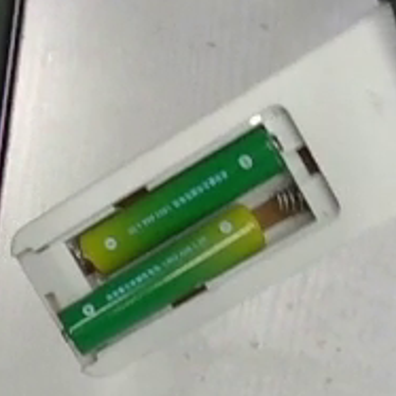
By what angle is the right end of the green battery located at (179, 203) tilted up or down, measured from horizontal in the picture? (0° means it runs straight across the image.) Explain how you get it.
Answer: Ends: right (277, 144); left (85, 261)
Result: 31° up.
